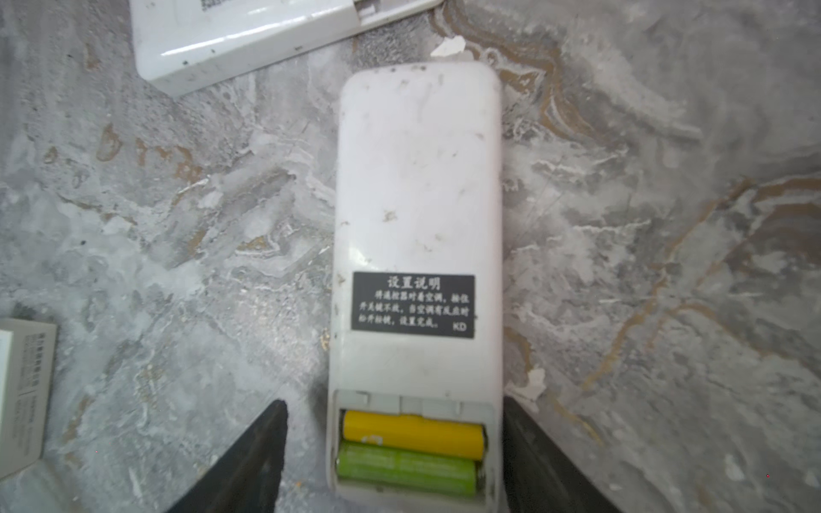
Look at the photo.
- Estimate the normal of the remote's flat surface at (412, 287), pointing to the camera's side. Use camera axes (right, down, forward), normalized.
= (-0.10, -0.05, -0.99)
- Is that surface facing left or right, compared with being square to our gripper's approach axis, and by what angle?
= Left by 12 deg.
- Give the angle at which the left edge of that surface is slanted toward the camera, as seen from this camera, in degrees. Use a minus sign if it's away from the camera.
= -5
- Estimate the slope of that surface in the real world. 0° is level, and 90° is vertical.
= 0 deg.
